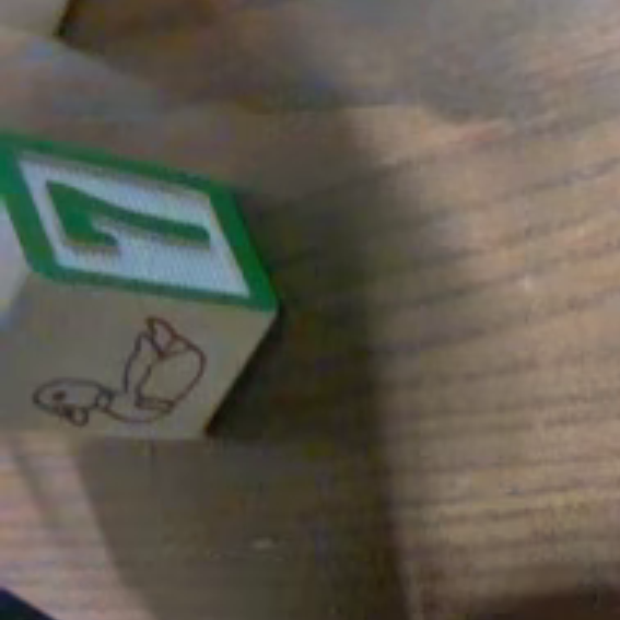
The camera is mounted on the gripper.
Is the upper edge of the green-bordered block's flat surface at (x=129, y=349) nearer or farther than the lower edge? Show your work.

Normal (right, down, forward): x=0.21, y=0.66, z=-0.72
Result: nearer

